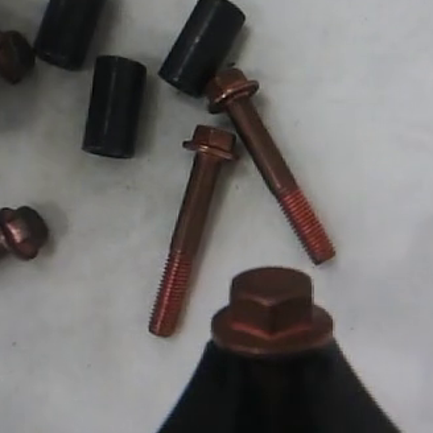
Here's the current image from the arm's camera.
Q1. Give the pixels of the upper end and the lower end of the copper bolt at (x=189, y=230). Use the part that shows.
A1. (x=217, y=128) and (x=160, y=336)

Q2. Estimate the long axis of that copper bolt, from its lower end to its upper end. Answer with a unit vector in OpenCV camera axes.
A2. [0.26, -0.97, -0.03]

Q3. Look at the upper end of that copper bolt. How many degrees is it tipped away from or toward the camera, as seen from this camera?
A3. toward by 4 degrees

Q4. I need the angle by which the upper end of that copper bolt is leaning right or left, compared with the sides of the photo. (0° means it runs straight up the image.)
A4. right by 15 degrees

